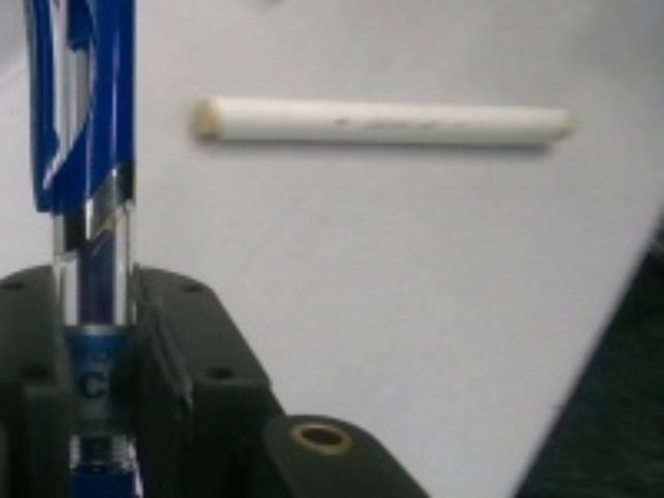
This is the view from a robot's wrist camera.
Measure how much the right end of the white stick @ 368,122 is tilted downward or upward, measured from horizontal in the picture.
Down by 2°
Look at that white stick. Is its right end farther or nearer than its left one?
Farther
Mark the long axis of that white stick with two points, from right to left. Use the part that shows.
573,129 and 194,116
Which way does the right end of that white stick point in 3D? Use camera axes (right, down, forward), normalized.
[0.80, 0.01, 0.59]
